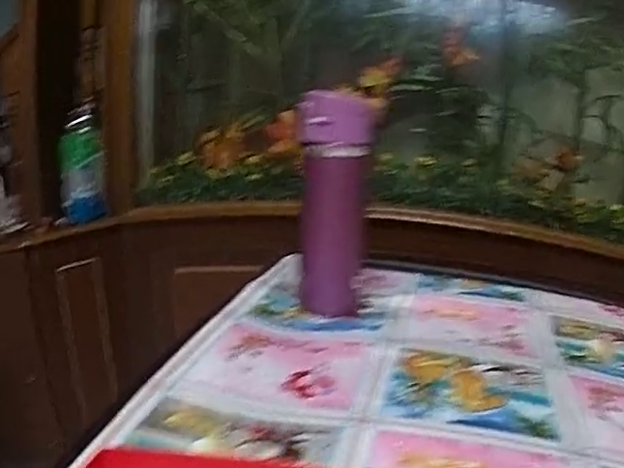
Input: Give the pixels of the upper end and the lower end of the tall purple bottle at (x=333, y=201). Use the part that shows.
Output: (x=340, y=90) and (x=327, y=315)
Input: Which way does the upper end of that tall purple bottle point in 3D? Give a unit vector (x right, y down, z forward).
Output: [0.02, -0.98, -0.20]
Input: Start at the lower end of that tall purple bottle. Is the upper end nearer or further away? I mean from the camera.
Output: Nearer
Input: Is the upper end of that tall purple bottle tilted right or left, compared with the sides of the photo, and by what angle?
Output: Right by 3°
